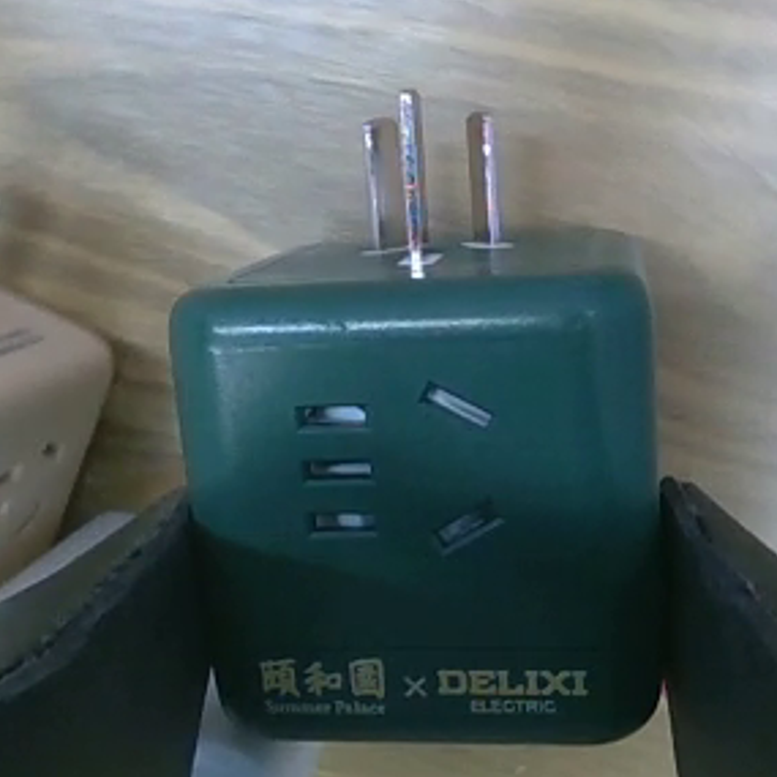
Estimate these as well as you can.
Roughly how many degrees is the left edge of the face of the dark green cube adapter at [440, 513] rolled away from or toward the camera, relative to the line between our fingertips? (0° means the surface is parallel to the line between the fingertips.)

5° away

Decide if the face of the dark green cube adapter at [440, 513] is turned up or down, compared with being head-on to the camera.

down

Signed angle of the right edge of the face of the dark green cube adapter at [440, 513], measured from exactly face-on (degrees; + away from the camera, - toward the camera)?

-8

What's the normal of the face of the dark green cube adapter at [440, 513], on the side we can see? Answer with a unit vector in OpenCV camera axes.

(-0.18, 0.20, -0.96)

